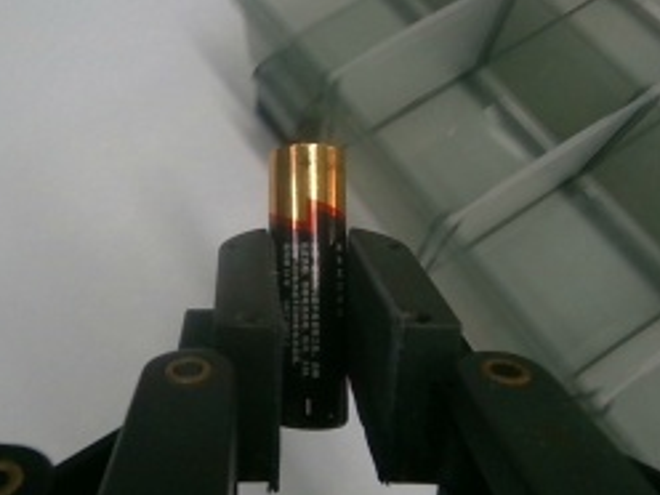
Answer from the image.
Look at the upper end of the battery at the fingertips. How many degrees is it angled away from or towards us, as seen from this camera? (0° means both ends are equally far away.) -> away from us by 7 deg
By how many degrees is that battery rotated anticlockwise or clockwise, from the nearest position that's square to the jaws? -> anticlockwise by 2 deg
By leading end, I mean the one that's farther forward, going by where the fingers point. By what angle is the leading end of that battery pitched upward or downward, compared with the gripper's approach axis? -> upward by 63 deg
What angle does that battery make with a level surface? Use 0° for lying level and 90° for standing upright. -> 10 deg
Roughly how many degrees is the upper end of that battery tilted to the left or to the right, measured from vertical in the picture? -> to the left by 2 deg
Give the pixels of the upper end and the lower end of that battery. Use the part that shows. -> (307,144) and (318,427)
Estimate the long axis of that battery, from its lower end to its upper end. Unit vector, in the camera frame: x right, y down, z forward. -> (-0.04, -0.98, 0.17)
